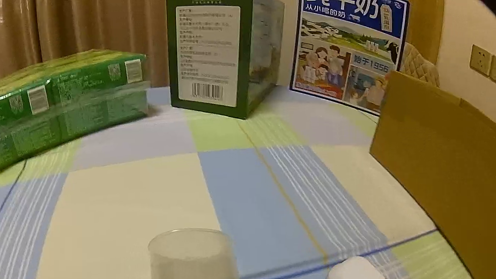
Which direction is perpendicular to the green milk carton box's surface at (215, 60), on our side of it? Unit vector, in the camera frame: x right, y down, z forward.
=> (-0.27, 0.39, -0.88)
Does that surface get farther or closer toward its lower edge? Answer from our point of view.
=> farther
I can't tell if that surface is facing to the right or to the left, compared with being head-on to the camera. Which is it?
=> left
